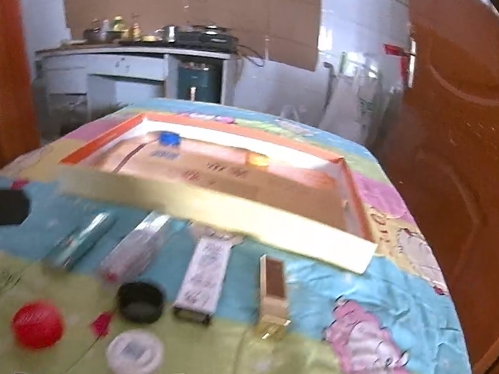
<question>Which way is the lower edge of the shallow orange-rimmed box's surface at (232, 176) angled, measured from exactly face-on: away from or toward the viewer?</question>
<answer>toward</answer>
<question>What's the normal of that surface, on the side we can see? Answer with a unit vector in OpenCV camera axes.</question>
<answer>x=0.21, y=-0.91, z=-0.37</answer>
